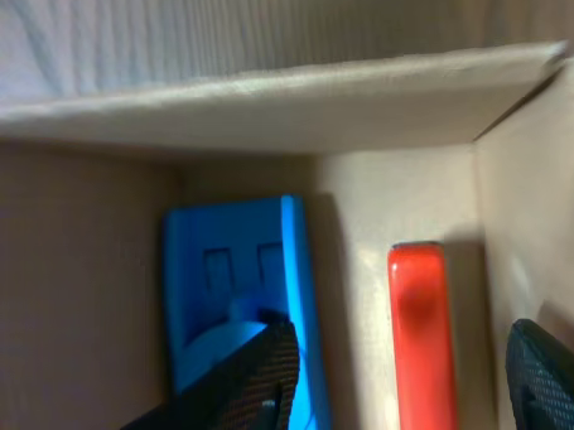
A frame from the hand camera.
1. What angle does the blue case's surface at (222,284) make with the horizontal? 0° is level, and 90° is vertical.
13 degrees
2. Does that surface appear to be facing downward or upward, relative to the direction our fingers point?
up
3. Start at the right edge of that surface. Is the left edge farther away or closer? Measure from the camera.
farther away
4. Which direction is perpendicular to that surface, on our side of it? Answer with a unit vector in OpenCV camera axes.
(-0.25, -0.18, -0.95)
